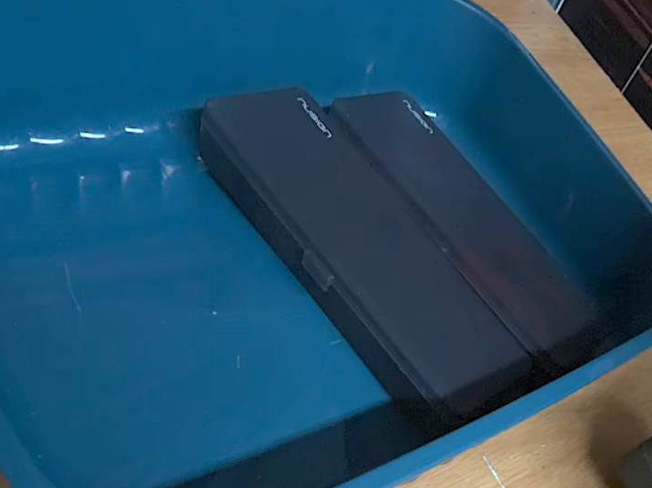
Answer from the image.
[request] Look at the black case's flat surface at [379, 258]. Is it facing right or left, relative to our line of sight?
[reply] Right
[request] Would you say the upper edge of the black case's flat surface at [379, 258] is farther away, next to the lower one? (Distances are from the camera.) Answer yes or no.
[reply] Yes
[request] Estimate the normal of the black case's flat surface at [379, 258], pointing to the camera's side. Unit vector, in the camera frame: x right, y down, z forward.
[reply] (0.32, -0.70, -0.64)
